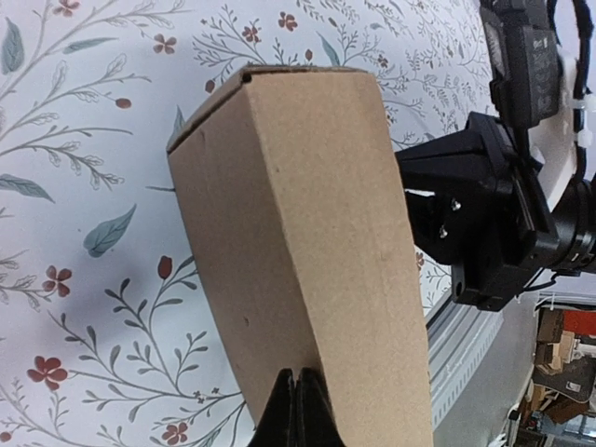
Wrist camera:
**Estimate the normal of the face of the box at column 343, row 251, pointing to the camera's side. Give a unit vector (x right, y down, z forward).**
x=0.46, y=-0.01, z=-0.89

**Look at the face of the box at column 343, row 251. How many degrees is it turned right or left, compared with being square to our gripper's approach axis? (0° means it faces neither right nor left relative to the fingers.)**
Right by 29°.

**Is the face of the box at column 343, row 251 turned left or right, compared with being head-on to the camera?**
Right.

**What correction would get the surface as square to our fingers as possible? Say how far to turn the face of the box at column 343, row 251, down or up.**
Turn it down by 26°.

